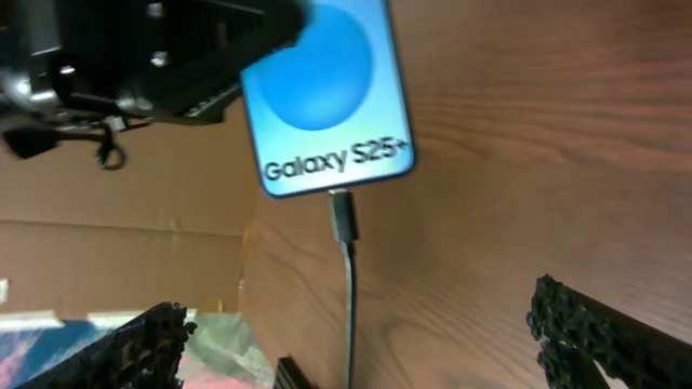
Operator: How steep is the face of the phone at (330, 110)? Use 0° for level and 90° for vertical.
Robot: 45°
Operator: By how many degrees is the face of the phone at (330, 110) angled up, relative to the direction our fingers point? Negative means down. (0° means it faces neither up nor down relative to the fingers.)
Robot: 18
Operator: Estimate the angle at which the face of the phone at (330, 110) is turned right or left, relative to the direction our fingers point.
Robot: Left by 16°
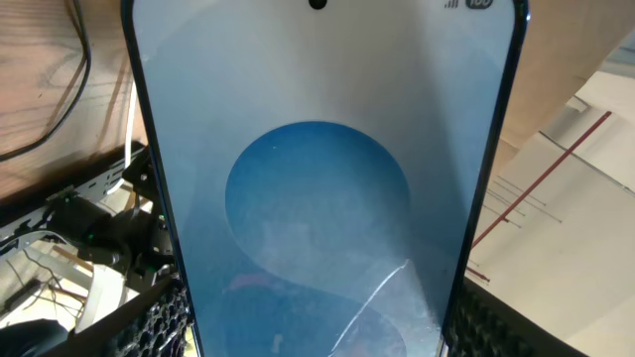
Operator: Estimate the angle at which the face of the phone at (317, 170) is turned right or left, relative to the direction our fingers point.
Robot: Left by 2°
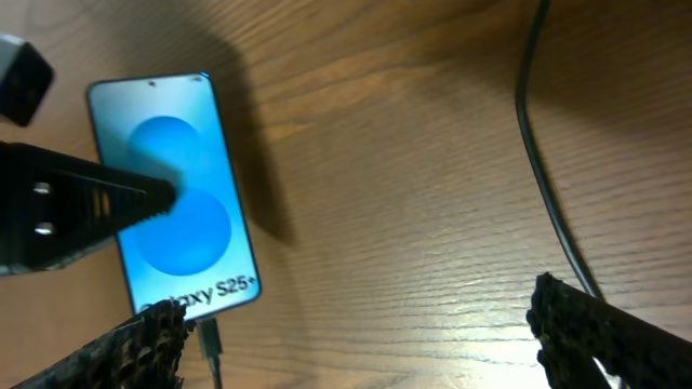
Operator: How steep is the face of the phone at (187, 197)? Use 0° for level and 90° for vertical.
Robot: 49°
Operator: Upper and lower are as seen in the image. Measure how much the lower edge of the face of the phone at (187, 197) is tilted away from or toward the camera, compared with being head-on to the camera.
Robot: Toward by 6°
